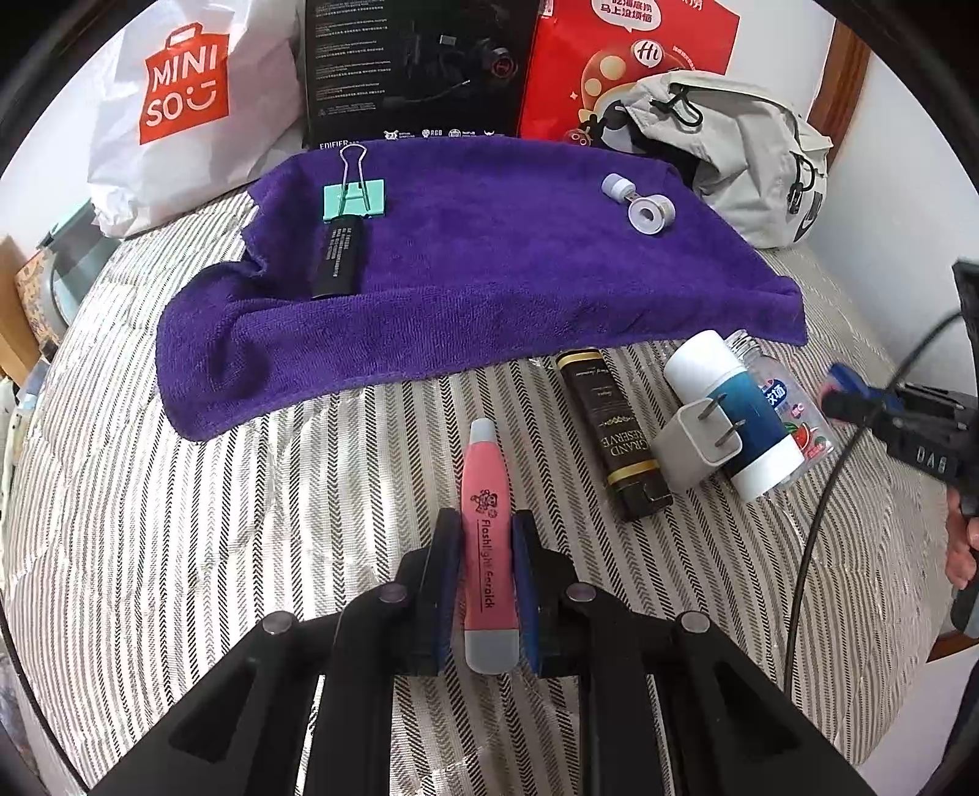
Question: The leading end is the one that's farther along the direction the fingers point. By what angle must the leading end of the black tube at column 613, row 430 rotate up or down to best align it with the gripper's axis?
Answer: turn it down by 45°

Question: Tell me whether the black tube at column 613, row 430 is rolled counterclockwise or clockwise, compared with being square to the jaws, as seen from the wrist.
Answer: counterclockwise

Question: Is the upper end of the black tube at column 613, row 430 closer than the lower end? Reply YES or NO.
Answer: NO

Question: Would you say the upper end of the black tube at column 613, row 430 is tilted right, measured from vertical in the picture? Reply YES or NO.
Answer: NO

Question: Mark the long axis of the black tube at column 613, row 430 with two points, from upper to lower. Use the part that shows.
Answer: column 572, row 347 and column 650, row 516

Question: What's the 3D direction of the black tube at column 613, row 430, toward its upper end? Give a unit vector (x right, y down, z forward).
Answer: (-0.27, -0.81, 0.53)

